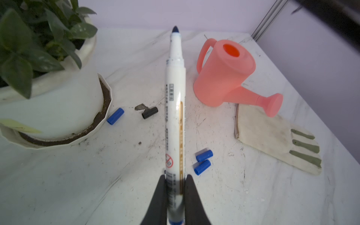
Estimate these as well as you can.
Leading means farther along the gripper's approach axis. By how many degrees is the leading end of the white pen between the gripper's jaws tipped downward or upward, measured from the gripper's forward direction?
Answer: Upward by 64°.
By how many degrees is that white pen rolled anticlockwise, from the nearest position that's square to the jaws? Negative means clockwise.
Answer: 0
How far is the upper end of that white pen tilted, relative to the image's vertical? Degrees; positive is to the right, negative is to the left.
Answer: 0
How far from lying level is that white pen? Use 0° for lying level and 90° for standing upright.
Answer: 29°.
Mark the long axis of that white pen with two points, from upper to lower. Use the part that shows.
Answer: <175, 26> and <175, 224>
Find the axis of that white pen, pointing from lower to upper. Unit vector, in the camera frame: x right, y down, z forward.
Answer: [0.00, -1.00, -0.02]
